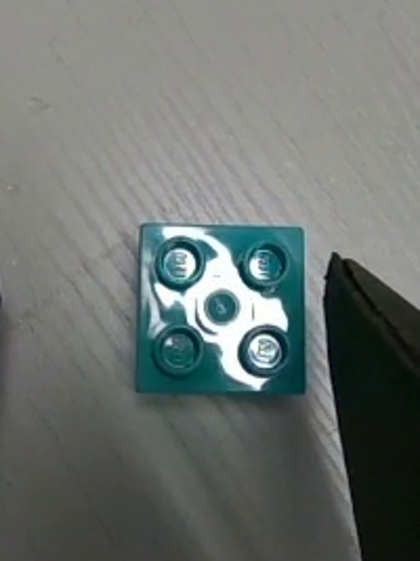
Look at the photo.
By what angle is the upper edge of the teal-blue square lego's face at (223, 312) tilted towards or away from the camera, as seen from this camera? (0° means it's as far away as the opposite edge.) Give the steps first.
Normal (right, down, forward): (0.11, -0.07, -0.99)
Result: Away by 2°
